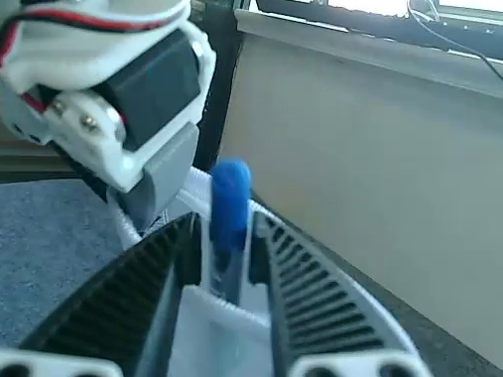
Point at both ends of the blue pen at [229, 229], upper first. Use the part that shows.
[233, 160] and [224, 303]
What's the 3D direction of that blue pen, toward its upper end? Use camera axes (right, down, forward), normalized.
(0.07, -0.95, -0.32)
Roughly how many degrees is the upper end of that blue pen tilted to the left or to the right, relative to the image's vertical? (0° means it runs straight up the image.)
4 degrees right
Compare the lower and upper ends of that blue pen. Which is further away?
lower
